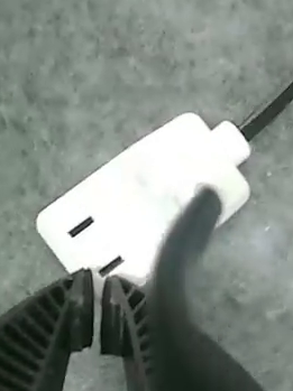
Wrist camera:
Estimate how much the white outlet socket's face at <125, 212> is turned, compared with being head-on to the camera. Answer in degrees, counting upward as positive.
-3
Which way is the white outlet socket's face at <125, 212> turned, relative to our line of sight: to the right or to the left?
right
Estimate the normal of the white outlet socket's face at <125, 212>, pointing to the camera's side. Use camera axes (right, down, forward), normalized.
x=0.19, y=0.02, z=-0.98
